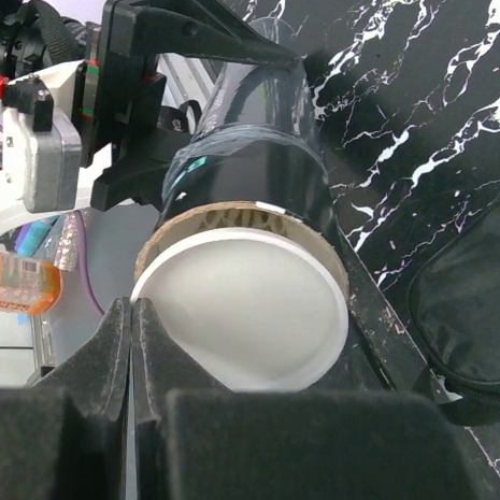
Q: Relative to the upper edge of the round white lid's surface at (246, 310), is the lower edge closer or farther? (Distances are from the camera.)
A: Farther.
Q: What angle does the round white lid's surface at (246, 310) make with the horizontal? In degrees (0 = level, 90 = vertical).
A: 55°.
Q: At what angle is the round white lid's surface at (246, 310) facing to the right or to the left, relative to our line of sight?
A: Right by 2°.
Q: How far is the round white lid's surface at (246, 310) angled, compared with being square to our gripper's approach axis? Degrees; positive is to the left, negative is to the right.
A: 11
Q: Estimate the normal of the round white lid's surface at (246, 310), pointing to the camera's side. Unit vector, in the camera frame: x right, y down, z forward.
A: (0.04, 0.34, -0.94)
